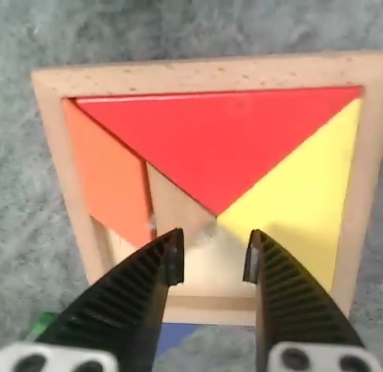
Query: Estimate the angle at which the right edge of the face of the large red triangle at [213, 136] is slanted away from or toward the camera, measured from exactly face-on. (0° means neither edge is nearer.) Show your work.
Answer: Normal (right, down, forward): [-0.07, 0.49, -0.87]
Result: 1 degree toward.
